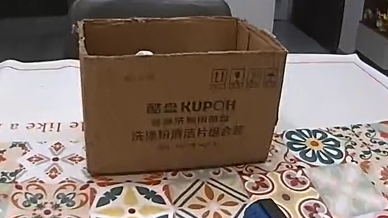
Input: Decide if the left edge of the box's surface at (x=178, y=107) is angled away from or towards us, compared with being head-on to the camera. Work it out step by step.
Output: Normal (right, down, forward): (0.25, 0.48, -0.84)
Result: Towards
